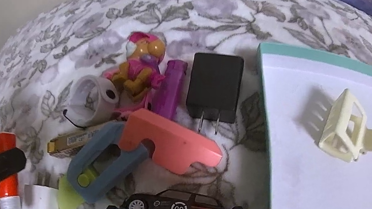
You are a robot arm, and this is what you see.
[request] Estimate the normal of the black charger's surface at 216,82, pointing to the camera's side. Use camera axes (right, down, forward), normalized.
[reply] (-0.18, -0.44, -0.88)
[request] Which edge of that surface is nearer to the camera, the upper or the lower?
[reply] lower
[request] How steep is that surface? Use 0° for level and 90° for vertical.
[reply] 6 degrees
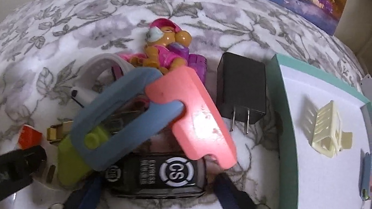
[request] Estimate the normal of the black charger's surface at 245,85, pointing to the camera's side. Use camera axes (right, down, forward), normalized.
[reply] (0.07, -0.39, -0.92)
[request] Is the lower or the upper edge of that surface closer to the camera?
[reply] lower
